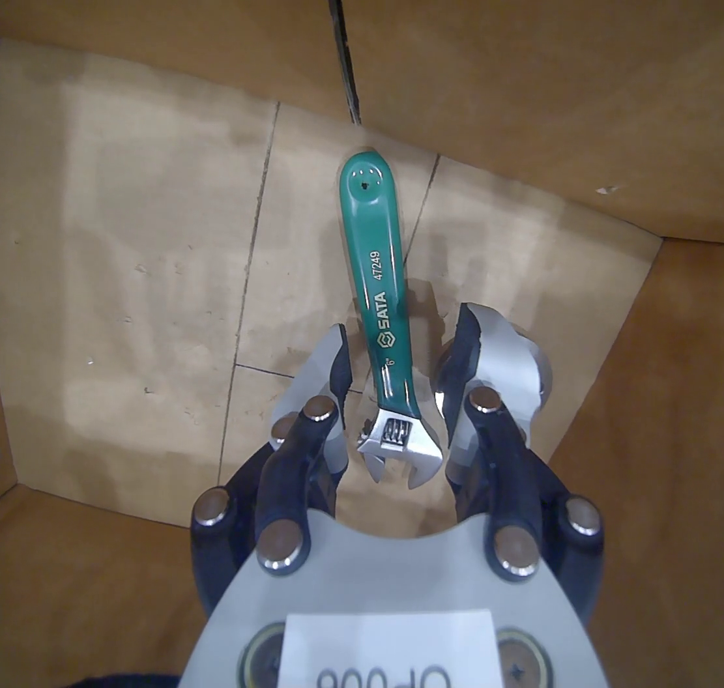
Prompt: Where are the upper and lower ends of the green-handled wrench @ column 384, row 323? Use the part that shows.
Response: column 363, row 151 and column 403, row 489

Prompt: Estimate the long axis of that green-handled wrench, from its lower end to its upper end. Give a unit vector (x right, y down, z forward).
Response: x=-0.14, y=-0.93, z=-0.35

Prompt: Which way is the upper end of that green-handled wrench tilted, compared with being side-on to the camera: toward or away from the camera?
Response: toward

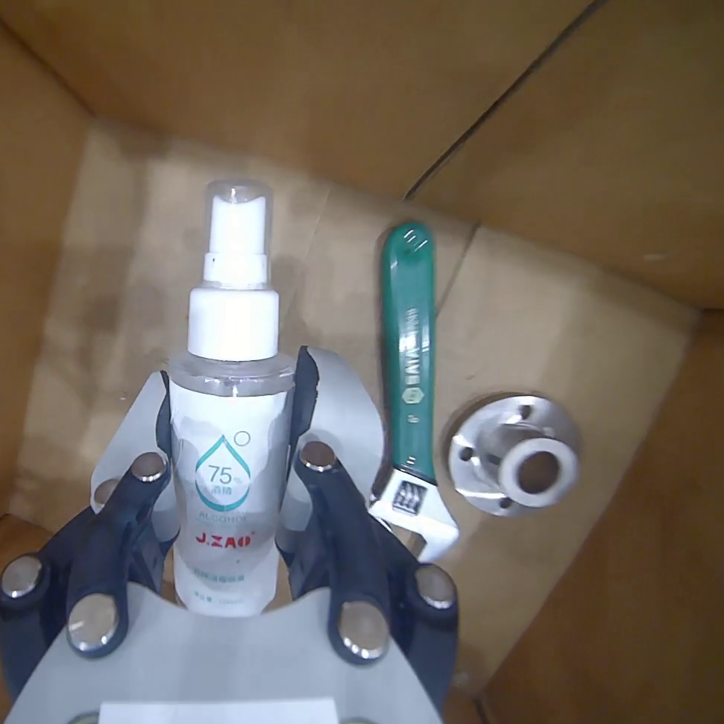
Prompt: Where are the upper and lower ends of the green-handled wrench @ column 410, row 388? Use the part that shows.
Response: column 402, row 224 and column 412, row 558

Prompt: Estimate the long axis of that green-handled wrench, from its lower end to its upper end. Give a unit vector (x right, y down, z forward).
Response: x=-0.06, y=-0.99, z=-0.14

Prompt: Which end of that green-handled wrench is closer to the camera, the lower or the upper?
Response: upper

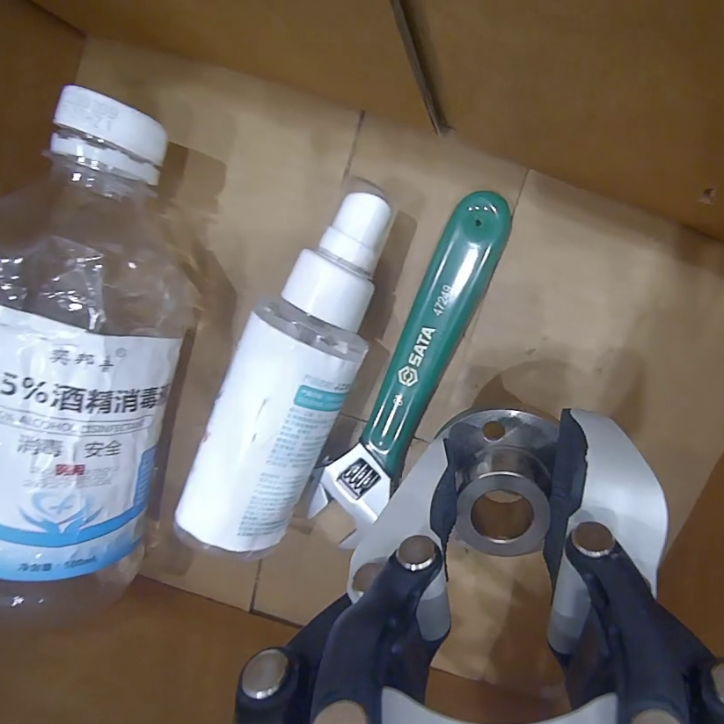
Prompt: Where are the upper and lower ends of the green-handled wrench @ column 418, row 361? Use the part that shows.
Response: column 494, row 191 and column 348, row 524

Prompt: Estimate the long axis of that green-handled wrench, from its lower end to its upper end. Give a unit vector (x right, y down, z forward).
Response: x=0.37, y=-0.90, z=-0.24

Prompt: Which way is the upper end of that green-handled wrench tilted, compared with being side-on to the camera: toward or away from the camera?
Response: toward

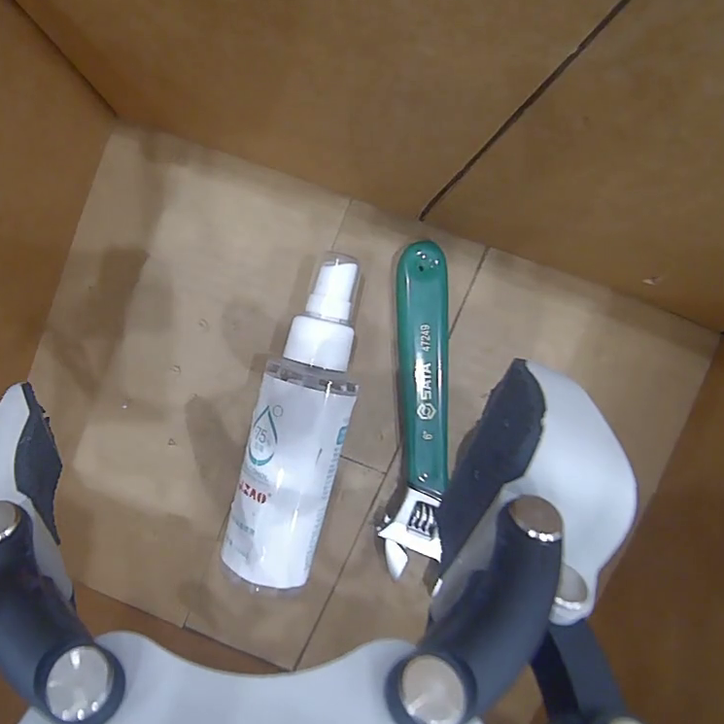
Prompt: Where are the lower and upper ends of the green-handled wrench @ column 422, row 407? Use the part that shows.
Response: column 418, row 581 and column 422, row 240

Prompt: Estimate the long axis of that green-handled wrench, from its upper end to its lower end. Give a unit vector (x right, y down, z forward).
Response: x=0.01, y=1.00, z=0.06

